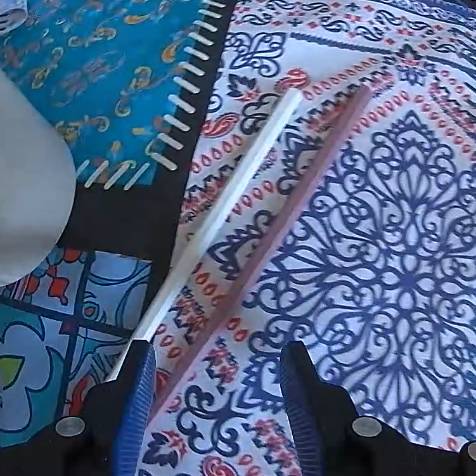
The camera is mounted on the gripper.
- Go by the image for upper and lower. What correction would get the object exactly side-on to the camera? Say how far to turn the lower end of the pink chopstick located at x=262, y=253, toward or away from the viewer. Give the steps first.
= Ends: lower x=149, y=416; upper x=369, y=86
Axis, upper to lower (right, down, forward): (-0.56, 0.81, -0.18)
Result: Turn it 14° away from the viewer.
